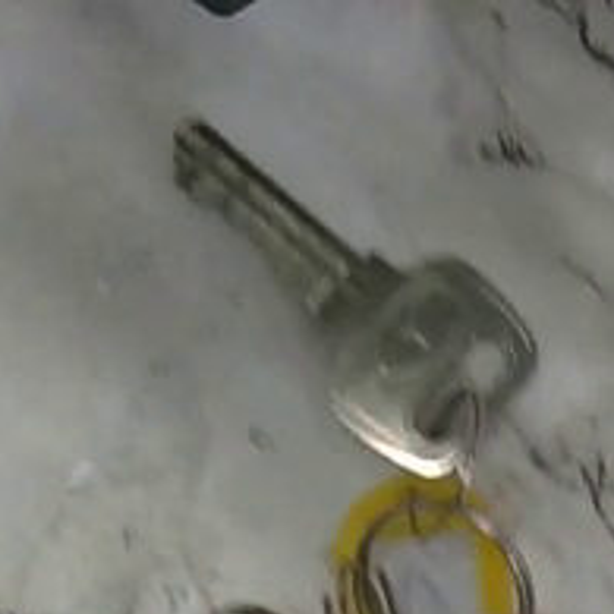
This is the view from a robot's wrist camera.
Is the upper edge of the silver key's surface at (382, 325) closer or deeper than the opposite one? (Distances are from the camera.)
Deeper
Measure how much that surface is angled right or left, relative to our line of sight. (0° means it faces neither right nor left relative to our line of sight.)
7 degrees left
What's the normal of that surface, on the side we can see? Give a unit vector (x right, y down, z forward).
x=-0.18, y=-0.25, z=-0.95
